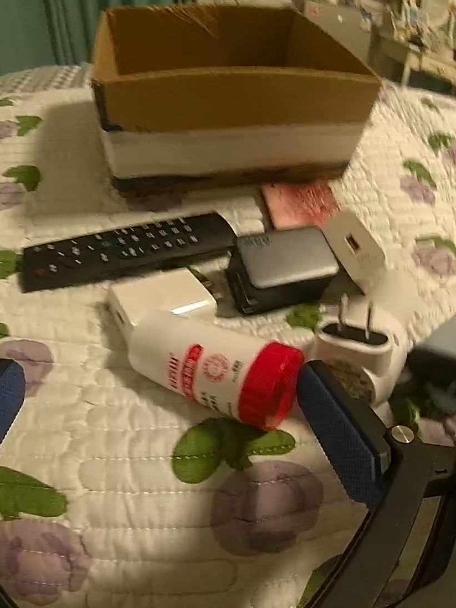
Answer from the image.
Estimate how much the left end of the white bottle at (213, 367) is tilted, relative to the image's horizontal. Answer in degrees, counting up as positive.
22
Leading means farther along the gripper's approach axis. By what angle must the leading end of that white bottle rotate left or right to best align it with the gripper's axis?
Turn it right by 47 deg.
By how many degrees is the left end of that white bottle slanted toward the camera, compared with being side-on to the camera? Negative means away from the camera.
-28
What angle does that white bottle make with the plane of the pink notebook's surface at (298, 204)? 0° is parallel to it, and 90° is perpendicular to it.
28 deg.
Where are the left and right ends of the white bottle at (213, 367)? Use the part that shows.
(132, 332) and (295, 398)
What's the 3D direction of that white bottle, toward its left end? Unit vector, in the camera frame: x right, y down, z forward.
(-0.85, -0.24, 0.46)
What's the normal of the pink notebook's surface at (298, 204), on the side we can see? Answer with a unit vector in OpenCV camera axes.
(0.19, -0.41, -0.89)
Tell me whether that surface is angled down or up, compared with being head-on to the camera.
Up.
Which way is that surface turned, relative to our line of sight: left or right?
Right.
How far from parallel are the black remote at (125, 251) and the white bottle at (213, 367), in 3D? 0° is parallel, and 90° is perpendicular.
60 deg.
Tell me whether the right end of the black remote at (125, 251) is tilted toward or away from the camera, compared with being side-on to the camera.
Away.
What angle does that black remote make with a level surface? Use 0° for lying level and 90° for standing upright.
5 deg.
